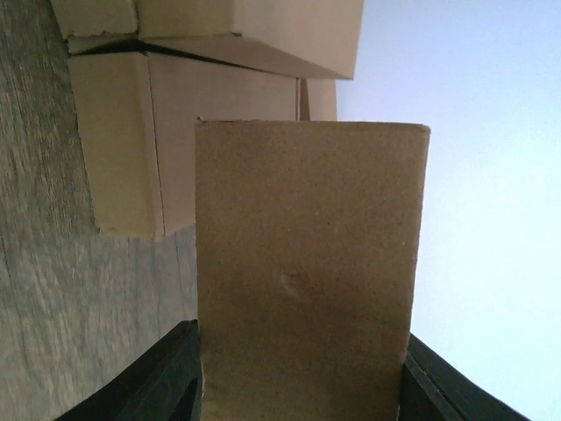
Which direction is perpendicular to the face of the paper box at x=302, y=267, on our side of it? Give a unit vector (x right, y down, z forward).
[-0.22, 0.16, -0.96]
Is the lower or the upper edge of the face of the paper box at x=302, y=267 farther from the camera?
Lower
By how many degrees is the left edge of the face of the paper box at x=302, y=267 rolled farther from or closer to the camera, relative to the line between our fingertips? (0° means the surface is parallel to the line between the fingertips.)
Farther by 12 deg
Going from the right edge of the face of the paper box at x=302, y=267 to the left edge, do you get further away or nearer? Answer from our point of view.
Further away
